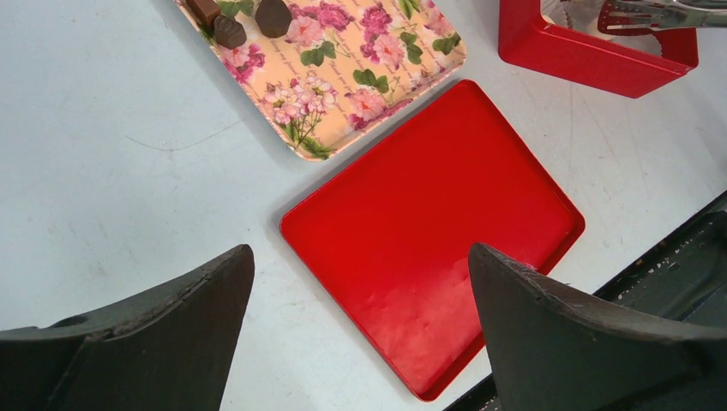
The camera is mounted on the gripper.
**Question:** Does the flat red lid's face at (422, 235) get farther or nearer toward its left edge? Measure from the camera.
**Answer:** nearer

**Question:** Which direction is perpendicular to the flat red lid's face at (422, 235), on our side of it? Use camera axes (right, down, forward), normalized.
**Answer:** x=0.24, y=-0.18, z=-0.95

